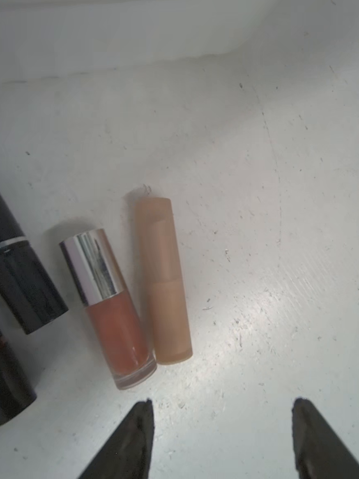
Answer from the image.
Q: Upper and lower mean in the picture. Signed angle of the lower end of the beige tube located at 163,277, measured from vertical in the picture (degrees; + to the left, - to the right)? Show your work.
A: Ends: lower 176,362; upper 150,196
Result: -9
